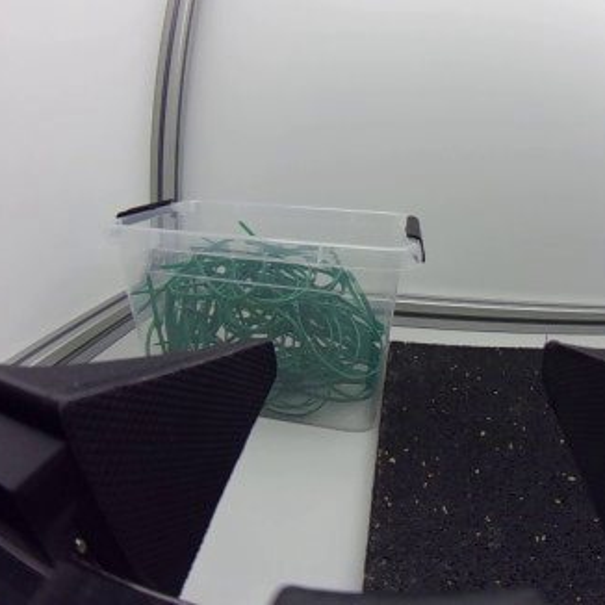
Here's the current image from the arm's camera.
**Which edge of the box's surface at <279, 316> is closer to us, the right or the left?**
the right edge

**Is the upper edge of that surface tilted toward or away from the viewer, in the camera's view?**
toward the viewer

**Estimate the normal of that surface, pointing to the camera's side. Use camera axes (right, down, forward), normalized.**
(-0.27, 0.45, -0.85)

